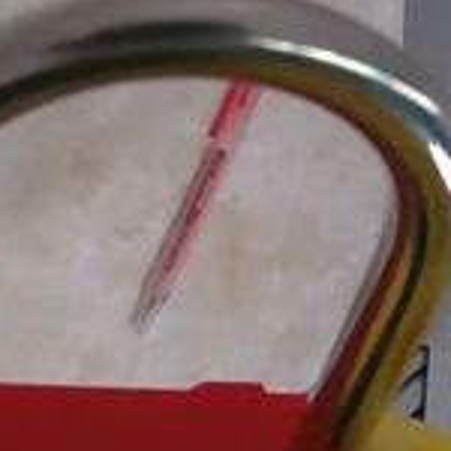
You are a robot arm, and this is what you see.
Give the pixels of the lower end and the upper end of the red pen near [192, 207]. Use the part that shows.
[136, 331] and [248, 85]
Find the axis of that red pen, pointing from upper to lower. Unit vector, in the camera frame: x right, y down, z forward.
x=-0.40, y=0.89, z=-0.22
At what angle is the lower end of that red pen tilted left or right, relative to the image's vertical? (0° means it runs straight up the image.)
24 degrees left
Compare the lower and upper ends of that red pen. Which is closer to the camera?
lower
